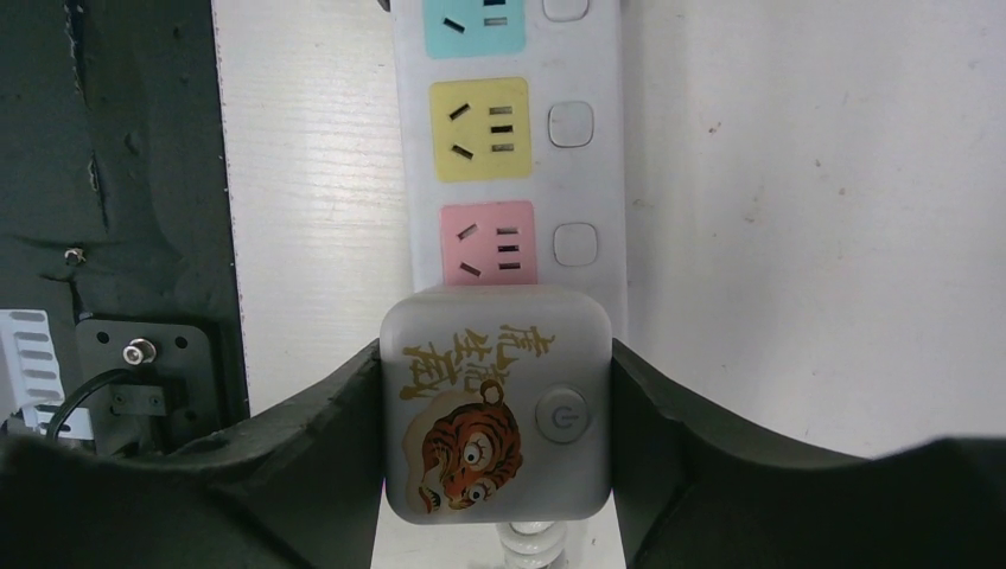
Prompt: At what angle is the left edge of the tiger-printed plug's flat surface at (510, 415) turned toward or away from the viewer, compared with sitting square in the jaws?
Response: 4 deg toward the viewer

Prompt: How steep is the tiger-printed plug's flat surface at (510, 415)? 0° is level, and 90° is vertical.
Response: 13 deg

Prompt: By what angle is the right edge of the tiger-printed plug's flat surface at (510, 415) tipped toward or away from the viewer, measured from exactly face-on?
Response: 5 deg away from the viewer

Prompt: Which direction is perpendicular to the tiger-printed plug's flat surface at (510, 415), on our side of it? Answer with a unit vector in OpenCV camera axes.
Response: x=0.07, y=0.06, z=-1.00

